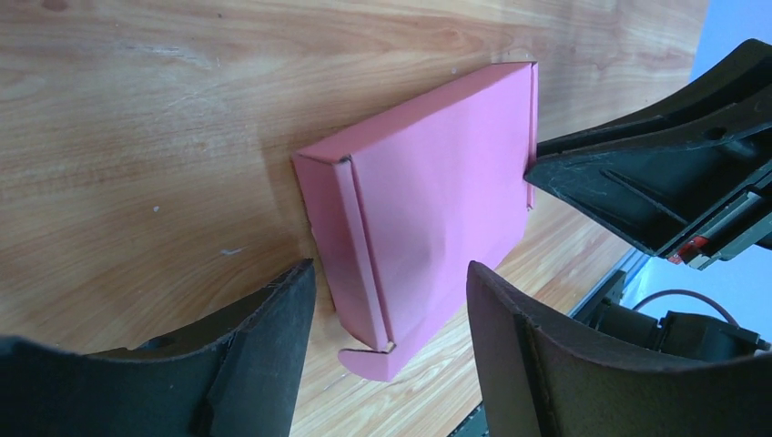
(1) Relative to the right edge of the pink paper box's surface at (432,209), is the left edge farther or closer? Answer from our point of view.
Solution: Closer.
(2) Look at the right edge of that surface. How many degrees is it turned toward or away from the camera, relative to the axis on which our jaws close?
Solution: Away by 47 degrees.
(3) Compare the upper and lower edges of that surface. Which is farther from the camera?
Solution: Lower.
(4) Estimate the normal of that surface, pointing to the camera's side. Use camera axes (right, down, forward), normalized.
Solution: (0.72, 0.21, -0.66)
